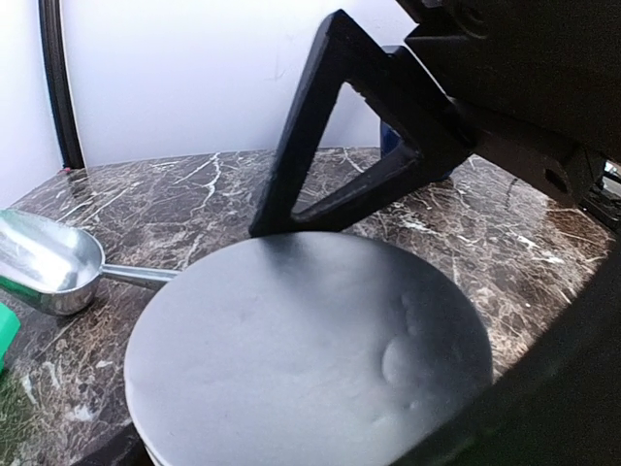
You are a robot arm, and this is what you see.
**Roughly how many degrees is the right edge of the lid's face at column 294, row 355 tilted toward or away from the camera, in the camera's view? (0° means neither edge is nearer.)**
2 degrees toward the camera.

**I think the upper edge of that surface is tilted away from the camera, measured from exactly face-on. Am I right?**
Yes.

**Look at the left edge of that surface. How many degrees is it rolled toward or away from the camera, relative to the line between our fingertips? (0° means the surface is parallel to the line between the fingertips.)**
1 degree toward the camera.

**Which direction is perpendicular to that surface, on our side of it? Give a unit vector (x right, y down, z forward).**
[0.00, -0.86, -0.52]

